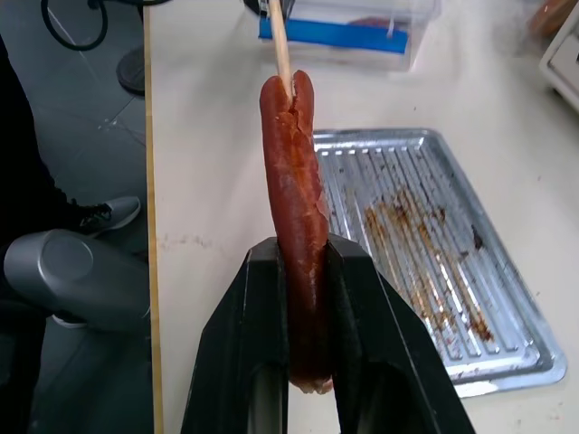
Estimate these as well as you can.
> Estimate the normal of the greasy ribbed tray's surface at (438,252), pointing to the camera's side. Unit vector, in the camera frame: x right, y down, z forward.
x=0.01, y=-0.54, z=-0.84
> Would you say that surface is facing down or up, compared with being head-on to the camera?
up
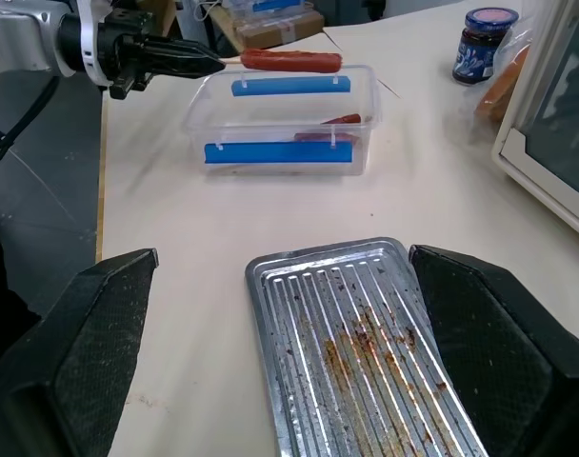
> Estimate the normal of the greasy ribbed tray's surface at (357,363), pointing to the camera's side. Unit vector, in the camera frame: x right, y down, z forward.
x=-0.03, y=-0.67, z=-0.74
